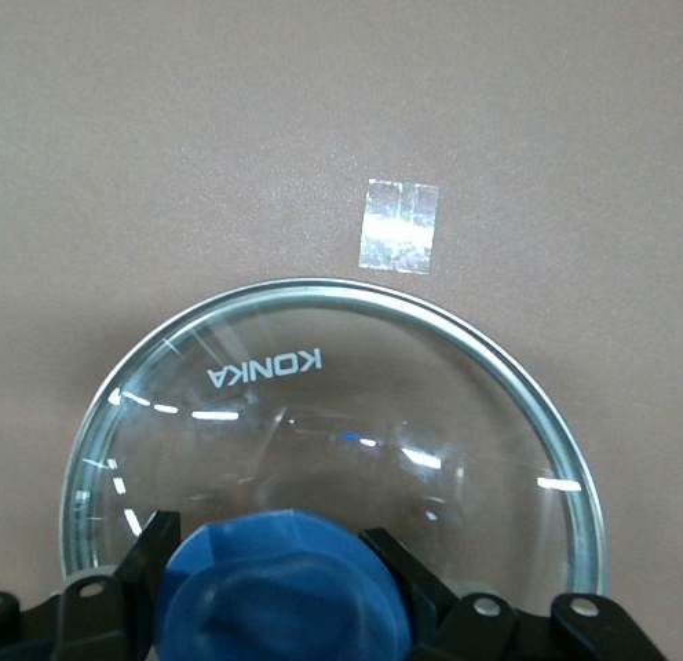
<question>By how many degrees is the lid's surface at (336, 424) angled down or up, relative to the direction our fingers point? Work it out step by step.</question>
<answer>Normal (right, down, forward): x=0.07, y=0.12, z=-0.99
Fingers: x=-0.06, y=-0.08, z=1.00
Result: down by 3 deg</answer>
